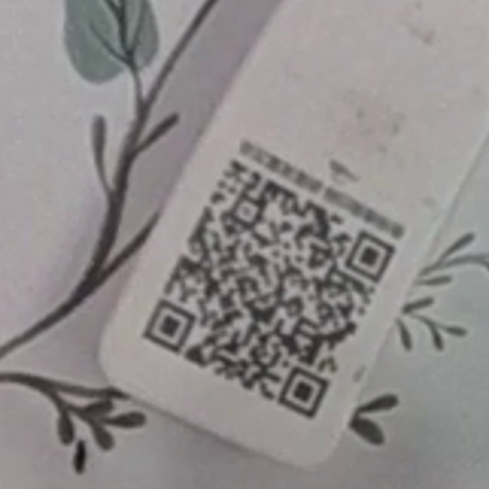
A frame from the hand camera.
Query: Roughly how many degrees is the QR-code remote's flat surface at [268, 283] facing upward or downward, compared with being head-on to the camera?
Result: 2 deg up
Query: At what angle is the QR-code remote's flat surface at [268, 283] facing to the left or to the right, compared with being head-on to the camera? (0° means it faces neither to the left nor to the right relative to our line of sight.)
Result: 7 deg right
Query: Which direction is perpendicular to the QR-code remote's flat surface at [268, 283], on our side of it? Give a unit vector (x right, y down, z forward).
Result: (0.09, -0.07, -0.99)
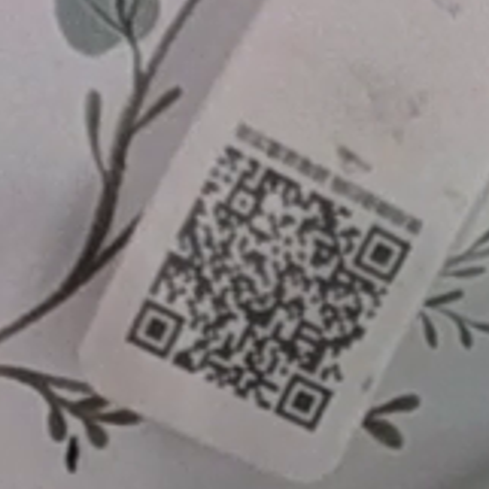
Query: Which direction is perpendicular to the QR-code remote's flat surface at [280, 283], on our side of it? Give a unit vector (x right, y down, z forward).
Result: (0.01, -0.01, -1.00)
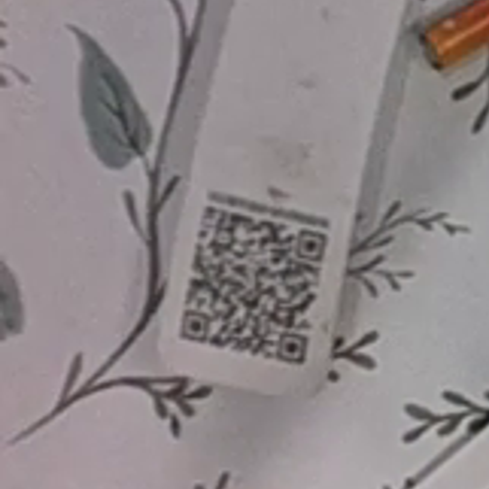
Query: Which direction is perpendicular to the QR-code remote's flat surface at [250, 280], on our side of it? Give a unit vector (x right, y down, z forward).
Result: (-0.08, -0.04, -1.00)
